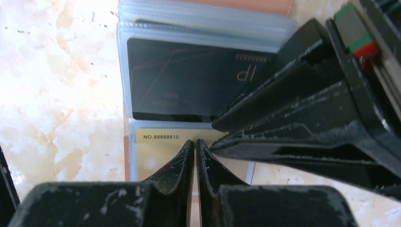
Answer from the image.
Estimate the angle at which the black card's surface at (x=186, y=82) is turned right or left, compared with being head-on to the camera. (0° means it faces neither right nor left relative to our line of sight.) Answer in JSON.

{"direction": "right", "degrees": 2}

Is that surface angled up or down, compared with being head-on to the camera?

down

